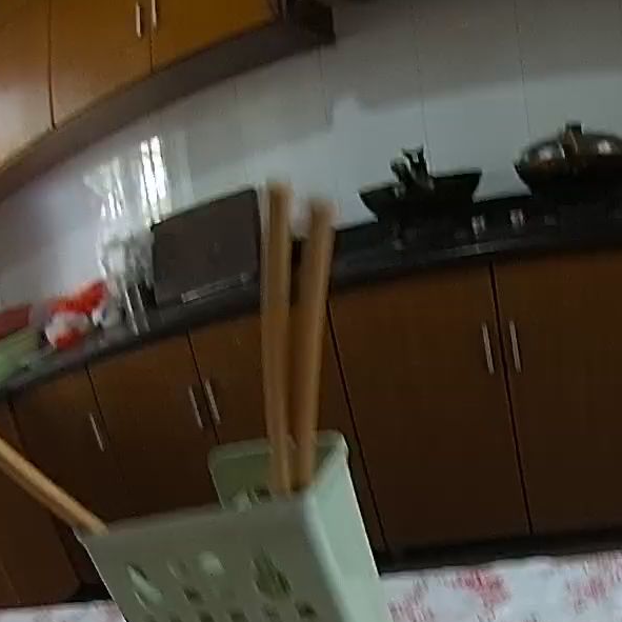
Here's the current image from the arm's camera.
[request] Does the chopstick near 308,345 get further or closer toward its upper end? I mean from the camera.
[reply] closer
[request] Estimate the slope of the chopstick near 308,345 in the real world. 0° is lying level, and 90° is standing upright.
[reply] 62 deg
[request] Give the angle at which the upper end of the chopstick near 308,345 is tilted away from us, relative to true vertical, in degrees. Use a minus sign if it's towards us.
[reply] -24
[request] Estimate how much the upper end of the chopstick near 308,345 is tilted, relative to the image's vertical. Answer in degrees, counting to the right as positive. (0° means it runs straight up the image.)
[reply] 4
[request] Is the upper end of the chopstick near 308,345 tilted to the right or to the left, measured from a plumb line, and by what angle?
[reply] 15 deg to the right
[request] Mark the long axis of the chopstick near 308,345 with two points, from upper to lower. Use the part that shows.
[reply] 323,201 and 303,490
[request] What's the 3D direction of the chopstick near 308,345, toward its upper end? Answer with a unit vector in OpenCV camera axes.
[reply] x=0.05, y=-0.87, z=-0.49
